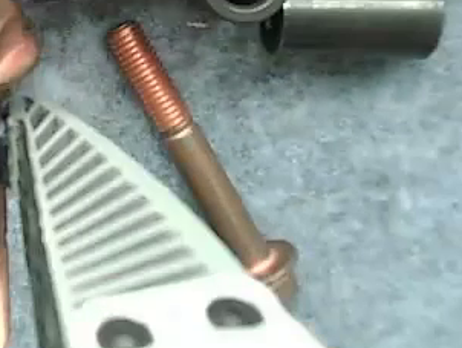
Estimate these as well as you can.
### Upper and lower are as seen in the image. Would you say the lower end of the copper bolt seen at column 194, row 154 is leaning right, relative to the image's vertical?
Yes.

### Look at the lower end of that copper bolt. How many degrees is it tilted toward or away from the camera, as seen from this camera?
Away by 19°.

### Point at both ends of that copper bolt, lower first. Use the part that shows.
column 284, row 301 and column 116, row 26

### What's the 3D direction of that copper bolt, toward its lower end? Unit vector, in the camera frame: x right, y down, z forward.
(0.46, 0.82, 0.35)

